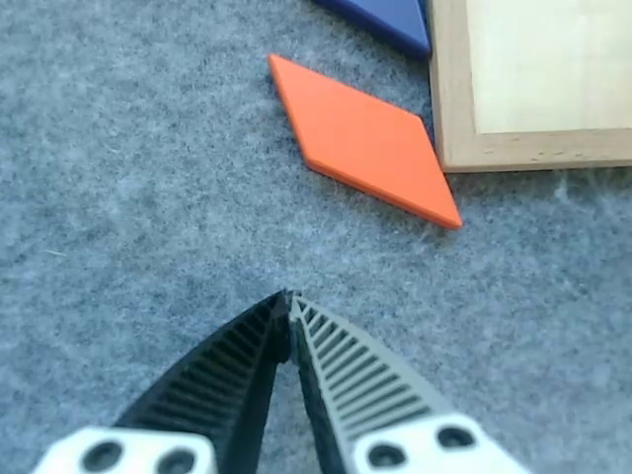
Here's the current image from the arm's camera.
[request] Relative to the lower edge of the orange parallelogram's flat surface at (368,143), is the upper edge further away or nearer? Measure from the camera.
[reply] further away
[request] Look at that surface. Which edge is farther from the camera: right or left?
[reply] right
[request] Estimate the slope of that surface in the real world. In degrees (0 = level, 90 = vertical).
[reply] 11 degrees
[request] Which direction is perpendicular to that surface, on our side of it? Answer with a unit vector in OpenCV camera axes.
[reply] (0.08, -0.25, -0.96)
